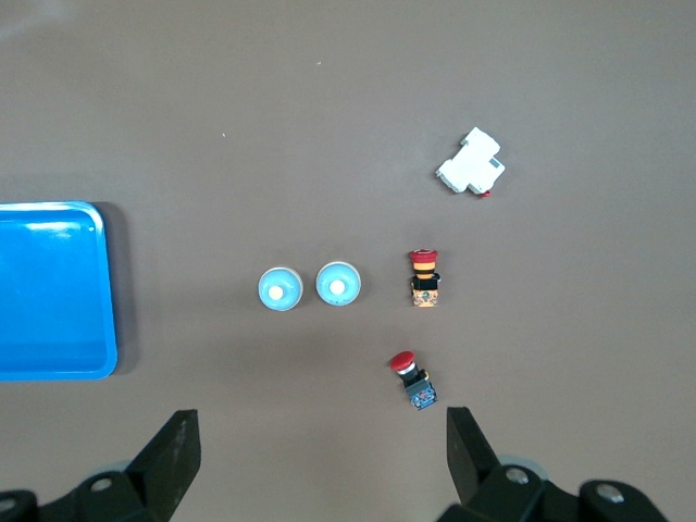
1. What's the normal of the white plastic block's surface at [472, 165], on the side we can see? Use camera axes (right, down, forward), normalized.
(-0.07, 0.11, -0.99)
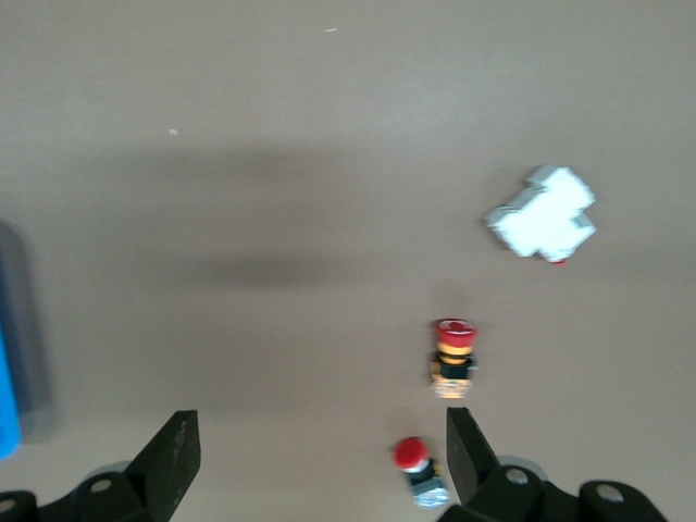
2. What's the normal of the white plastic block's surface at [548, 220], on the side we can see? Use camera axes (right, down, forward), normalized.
(0.00, 0.28, -0.96)
